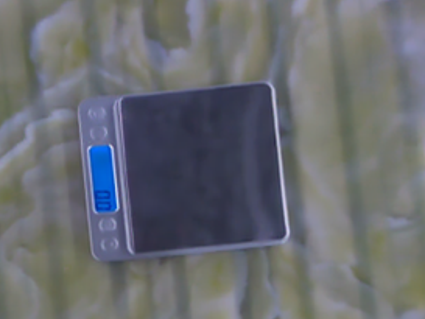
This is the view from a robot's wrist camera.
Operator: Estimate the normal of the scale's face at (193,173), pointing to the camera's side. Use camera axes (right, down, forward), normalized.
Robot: [0.15, -0.17, -0.97]
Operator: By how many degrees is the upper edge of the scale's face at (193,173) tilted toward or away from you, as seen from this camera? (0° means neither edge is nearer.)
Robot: 9 deg away
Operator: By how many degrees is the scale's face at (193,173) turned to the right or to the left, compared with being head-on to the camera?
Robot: 7 deg right
